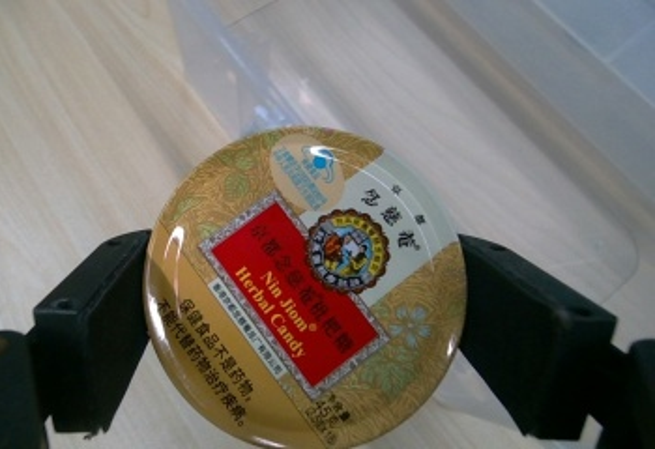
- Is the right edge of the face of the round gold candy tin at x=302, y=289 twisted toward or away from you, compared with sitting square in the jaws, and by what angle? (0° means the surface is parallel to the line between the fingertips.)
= 1° toward
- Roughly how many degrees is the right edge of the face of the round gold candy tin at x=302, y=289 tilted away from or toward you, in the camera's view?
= 6° away
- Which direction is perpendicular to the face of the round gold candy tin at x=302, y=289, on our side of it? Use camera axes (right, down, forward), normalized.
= x=0.16, y=-0.12, z=-0.98
